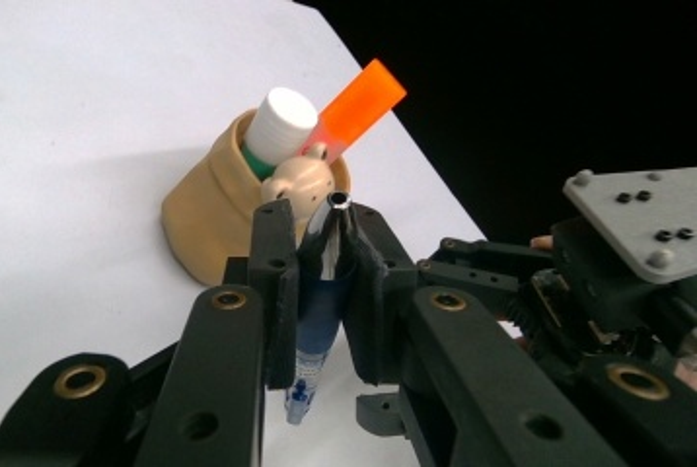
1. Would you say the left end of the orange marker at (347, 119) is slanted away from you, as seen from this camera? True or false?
True
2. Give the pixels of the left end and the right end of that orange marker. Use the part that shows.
(306, 160) and (392, 74)
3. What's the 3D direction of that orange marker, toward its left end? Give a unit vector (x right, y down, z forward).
x=-0.72, y=0.59, z=0.37
